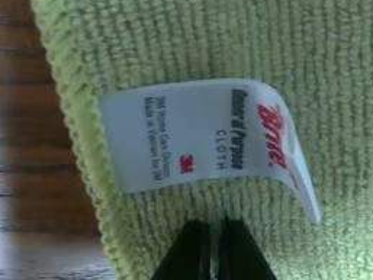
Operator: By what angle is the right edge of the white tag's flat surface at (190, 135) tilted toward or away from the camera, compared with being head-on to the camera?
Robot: 5 degrees away
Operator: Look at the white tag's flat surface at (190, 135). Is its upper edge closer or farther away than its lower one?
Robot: Closer
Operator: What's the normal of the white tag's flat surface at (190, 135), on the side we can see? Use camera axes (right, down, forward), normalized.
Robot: [0.06, 0.46, -0.89]
